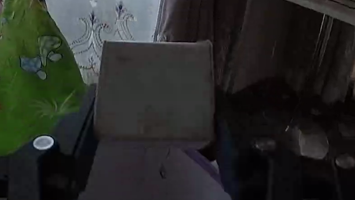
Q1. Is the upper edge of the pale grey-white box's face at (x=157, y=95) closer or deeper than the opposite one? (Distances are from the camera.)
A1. Deeper.

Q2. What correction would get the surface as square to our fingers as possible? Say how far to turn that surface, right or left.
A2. Turn it 1° left.

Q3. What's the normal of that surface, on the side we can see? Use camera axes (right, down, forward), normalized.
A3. x=0.10, y=-0.18, z=-0.98

